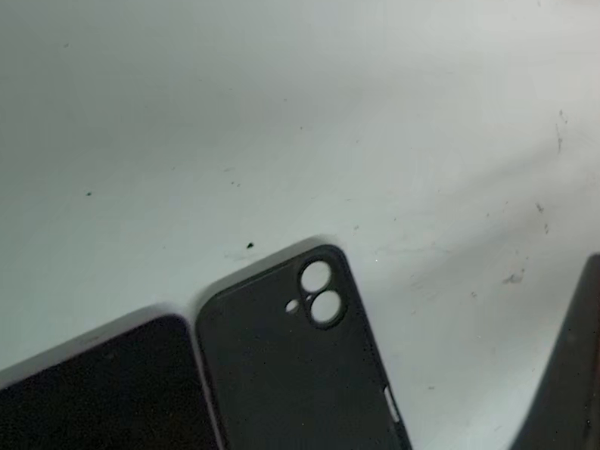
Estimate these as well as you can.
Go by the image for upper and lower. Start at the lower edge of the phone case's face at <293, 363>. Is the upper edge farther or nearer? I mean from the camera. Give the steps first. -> Normal (right, down, forward): (0.32, -0.30, -0.90)
Result: Farther.
